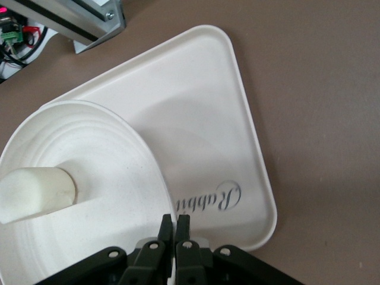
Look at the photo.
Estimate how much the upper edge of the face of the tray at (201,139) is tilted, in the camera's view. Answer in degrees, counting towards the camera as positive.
-2
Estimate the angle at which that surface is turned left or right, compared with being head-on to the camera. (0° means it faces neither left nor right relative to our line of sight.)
left by 21°
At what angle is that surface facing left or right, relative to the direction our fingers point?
left by 24°
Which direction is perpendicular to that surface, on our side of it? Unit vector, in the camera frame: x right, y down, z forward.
[-0.41, -0.02, -0.91]
